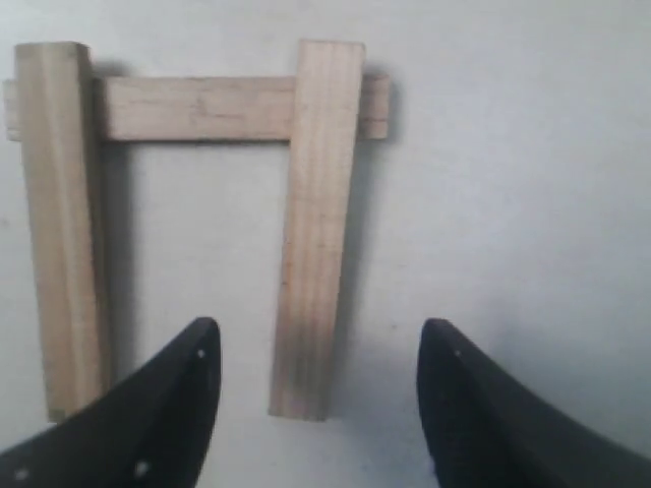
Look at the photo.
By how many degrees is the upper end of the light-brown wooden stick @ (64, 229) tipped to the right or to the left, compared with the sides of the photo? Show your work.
Ends: upper (51, 41); lower (77, 415)
Result: 4° left

